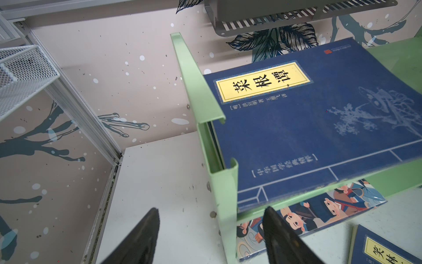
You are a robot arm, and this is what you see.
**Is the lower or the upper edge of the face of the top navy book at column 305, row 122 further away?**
the upper edge

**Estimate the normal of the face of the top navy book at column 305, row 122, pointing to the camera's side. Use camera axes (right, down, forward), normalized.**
(-0.06, -0.54, -0.84)

